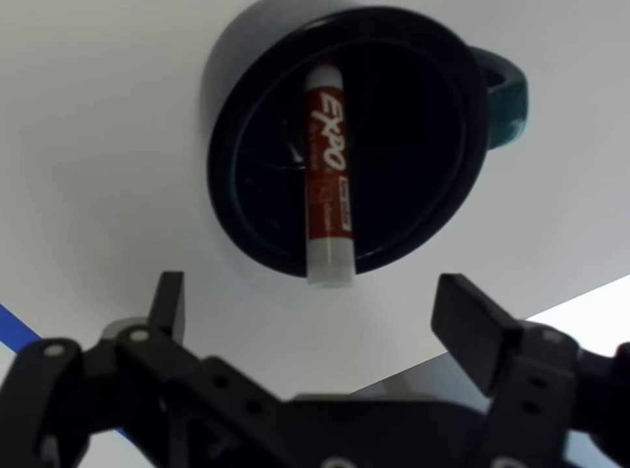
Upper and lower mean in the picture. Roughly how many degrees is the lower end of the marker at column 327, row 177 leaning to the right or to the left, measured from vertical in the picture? 3 degrees right
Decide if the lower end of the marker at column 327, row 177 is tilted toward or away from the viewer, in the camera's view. toward
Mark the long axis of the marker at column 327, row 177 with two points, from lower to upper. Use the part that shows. column 333, row 287 and column 321, row 61
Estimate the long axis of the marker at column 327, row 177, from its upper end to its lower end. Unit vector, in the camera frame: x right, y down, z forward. x=0.04, y=0.98, z=-0.22
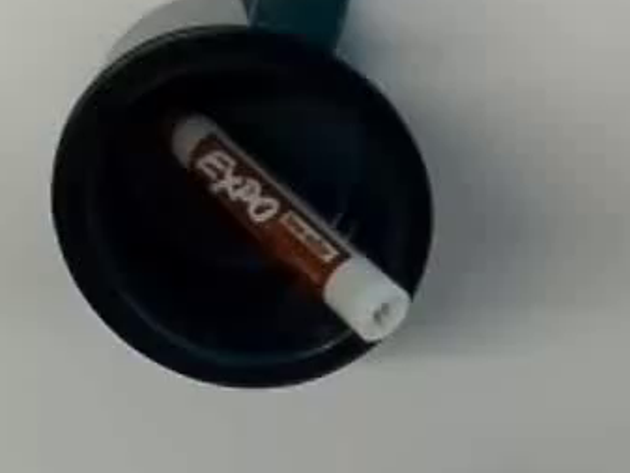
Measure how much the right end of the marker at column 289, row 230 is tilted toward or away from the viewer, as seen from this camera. 33 degrees toward
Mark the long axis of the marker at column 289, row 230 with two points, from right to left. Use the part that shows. column 397, row 327 and column 174, row 126
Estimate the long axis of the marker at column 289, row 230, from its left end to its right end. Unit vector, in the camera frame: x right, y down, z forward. x=0.64, y=0.56, z=-0.52
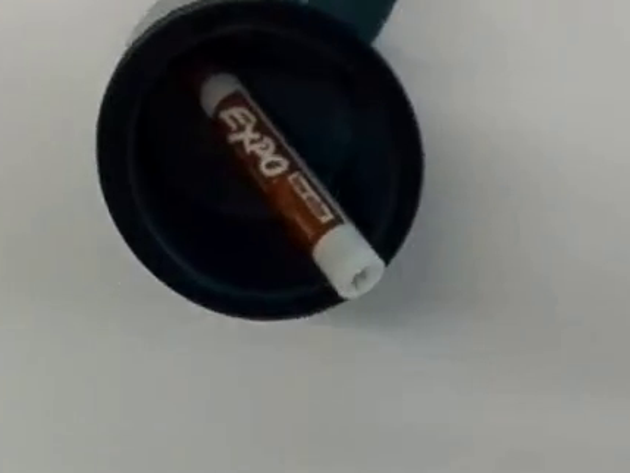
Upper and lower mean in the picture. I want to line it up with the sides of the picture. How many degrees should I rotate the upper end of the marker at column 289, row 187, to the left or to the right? turn it 37 degrees right
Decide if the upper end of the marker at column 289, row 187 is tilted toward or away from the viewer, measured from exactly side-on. away
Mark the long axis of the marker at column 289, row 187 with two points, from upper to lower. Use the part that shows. column 205, row 76 and column 368, row 289
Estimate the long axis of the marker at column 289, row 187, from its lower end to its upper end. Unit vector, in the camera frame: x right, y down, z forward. x=-0.55, y=-0.71, z=0.44
